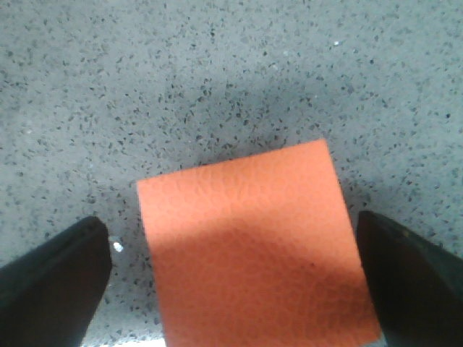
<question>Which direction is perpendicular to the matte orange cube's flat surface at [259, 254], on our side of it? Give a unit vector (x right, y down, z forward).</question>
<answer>[0.02, -0.18, -0.98]</answer>
